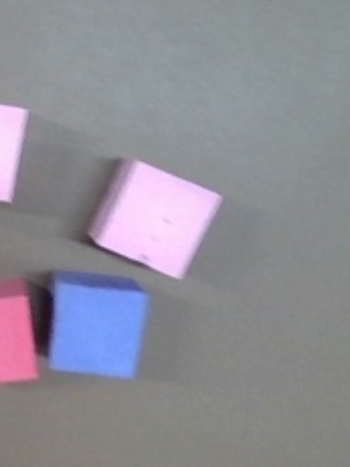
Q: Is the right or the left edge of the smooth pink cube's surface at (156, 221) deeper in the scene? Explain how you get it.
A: Normal (right, down, forward): [0.17, 0.13, -0.98]
Result: right
